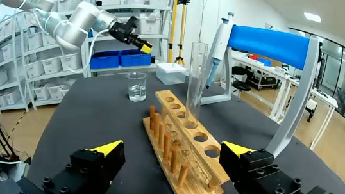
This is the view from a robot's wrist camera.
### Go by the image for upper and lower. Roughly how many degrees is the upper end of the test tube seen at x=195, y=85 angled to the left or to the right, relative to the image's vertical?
To the right by 7 degrees

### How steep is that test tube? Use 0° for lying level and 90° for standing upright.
85 degrees

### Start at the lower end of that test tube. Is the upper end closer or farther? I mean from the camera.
Closer

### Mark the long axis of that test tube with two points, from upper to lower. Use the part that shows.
x=200, y=42 and x=189, y=128

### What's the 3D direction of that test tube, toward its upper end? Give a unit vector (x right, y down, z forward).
[0.03, -0.86, -0.51]

